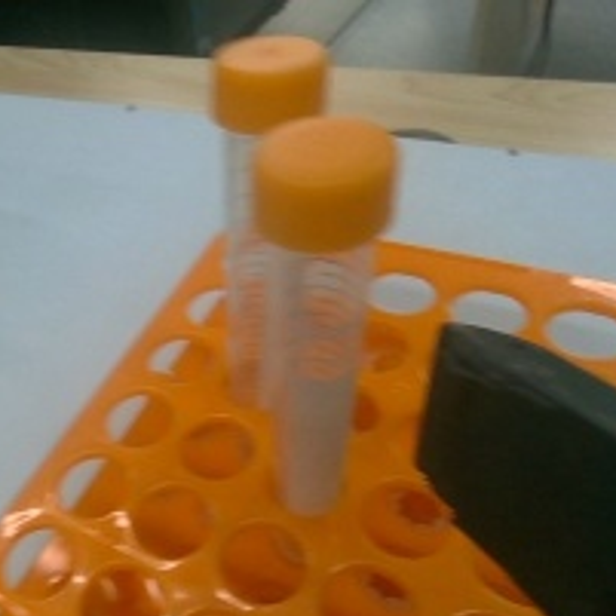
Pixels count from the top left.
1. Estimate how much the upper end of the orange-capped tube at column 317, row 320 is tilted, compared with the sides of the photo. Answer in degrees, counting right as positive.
4
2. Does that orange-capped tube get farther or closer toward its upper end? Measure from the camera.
closer
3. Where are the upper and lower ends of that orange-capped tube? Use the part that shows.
column 330, row 117 and column 304, row 514
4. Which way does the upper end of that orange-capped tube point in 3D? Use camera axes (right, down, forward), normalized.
[0.03, -0.73, -0.68]
